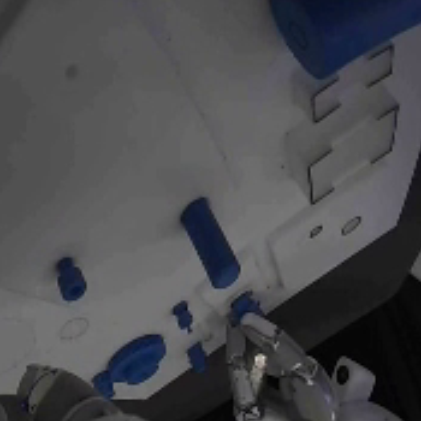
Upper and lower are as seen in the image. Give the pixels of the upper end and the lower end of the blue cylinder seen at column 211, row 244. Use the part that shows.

column 190, row 204 and column 231, row 284

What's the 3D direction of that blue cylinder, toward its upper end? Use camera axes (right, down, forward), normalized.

(-0.49, -0.72, 0.49)

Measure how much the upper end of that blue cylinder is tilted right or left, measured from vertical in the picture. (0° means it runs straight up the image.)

Left by 27 degrees

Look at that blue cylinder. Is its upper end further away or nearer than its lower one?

Further away

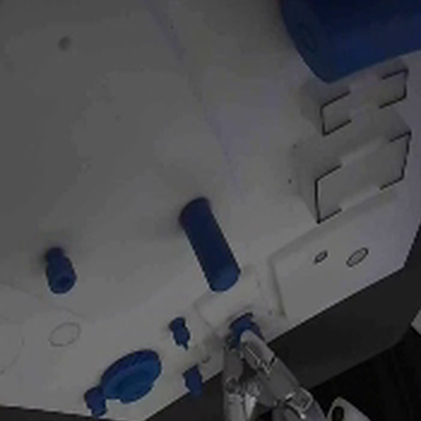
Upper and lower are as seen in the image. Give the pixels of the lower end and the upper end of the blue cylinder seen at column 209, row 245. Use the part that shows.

column 228, row 287 and column 189, row 203

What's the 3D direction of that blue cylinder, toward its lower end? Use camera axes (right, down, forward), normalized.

(0.43, 0.71, -0.56)

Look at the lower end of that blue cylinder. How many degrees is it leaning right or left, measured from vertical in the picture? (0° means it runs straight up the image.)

Right by 25 degrees

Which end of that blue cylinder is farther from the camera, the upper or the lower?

Upper

